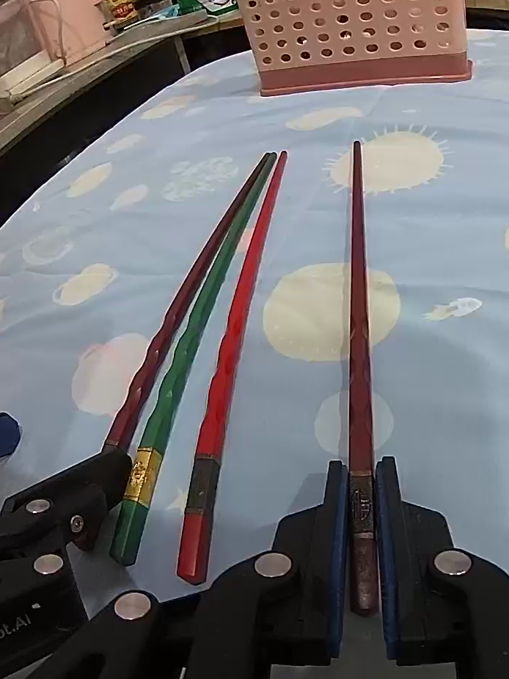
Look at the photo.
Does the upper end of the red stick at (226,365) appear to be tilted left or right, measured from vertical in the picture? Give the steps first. Ends: upper (285,151); lower (188,583)
Result: Right
